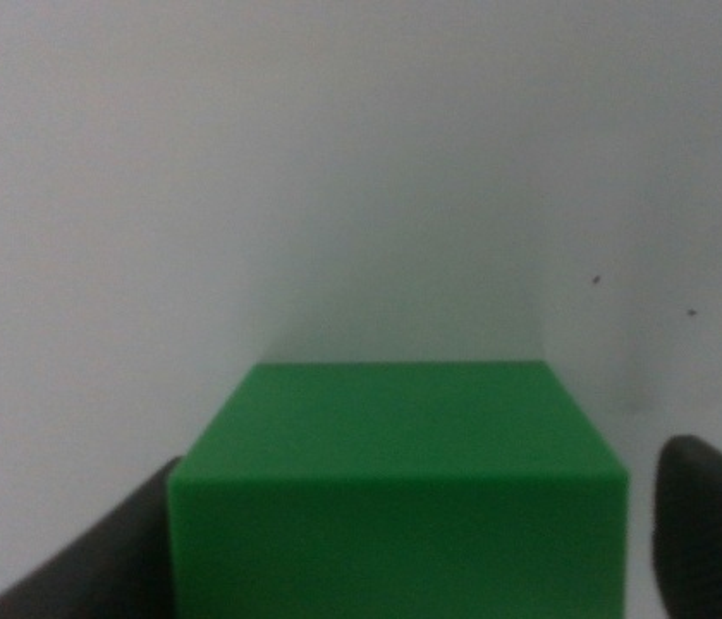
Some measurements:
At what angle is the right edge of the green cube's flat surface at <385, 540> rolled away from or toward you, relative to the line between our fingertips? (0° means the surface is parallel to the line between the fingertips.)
4° away

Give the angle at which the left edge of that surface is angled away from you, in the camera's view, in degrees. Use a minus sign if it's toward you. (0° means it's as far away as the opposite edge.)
-2

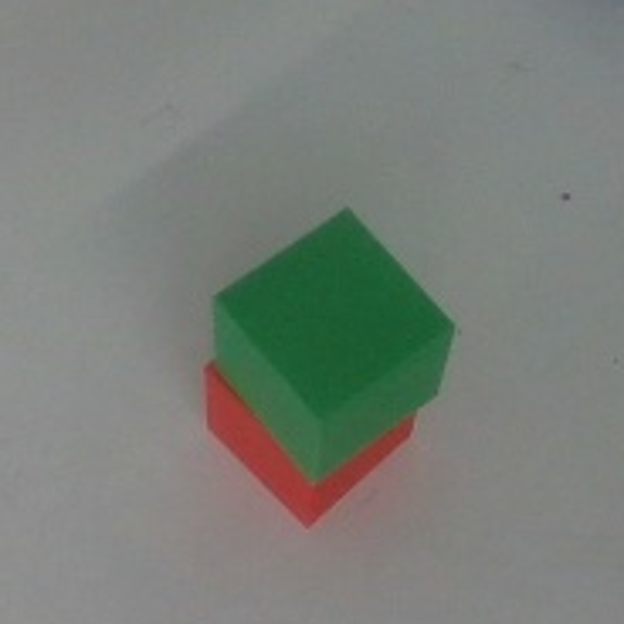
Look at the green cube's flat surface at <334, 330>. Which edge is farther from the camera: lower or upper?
Upper

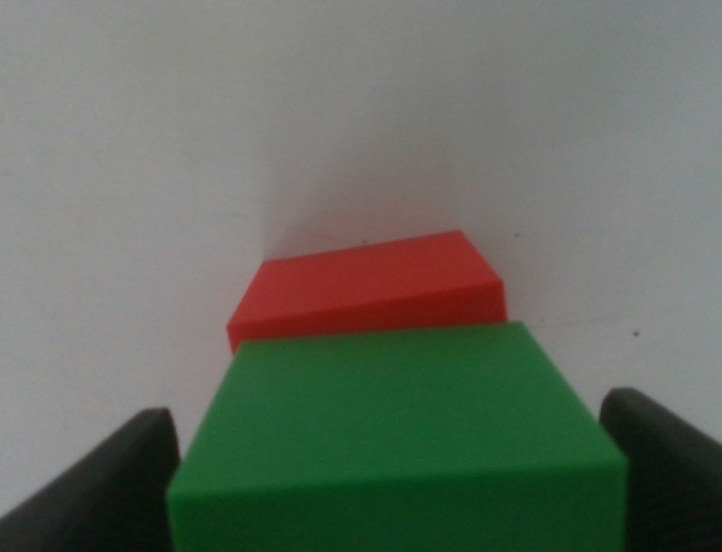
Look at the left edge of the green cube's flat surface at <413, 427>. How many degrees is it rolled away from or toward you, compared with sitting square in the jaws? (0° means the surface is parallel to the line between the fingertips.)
3° toward

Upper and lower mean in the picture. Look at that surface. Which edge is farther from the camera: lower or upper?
Upper

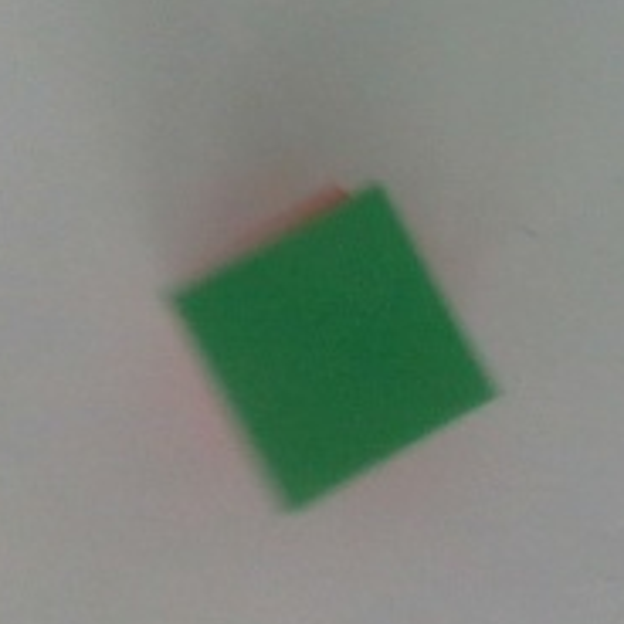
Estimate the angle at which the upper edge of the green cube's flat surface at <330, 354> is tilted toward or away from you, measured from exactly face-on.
3° toward

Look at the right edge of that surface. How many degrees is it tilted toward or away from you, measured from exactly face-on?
1° toward

